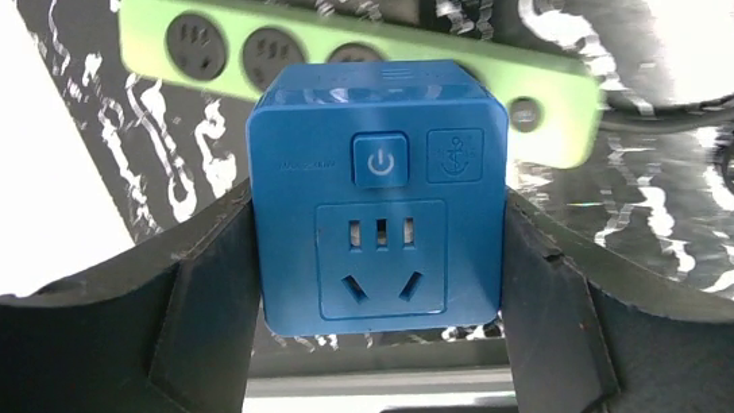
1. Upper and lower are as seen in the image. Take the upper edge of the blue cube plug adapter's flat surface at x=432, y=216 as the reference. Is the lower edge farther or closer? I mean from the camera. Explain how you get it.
Normal (right, down, forward): x=0.02, y=0.36, z=-0.93
Result: farther
